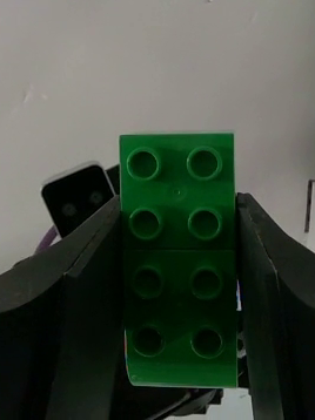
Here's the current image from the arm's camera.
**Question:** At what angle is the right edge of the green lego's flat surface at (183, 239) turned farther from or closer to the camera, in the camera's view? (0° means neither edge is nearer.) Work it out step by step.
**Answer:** Normal (right, down, forward): [-0.22, 0.08, -0.97]
Result: Closer by 9 deg.

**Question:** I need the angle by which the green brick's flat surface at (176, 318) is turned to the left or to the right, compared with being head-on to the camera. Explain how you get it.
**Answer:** Normal (right, down, forward): [-0.17, 0.11, -0.98]
Result: Left by 8 deg.

